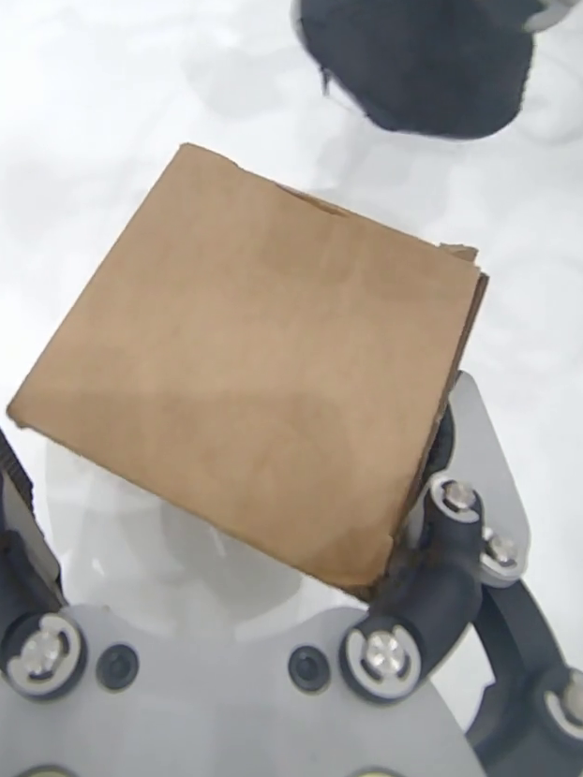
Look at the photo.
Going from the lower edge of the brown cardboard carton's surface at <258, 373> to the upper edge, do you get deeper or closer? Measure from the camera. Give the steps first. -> Normal (right, down, forward): (0.16, -0.29, -0.94)
Result: Deeper.
